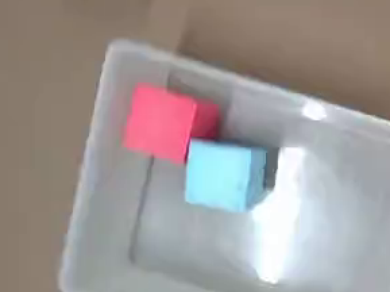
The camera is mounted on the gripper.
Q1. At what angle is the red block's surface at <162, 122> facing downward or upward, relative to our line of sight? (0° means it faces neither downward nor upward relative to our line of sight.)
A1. 2° upward

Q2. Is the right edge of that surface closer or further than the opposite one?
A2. Closer

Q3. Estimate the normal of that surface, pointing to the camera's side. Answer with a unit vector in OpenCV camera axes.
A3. [-0.37, 0.01, -0.93]

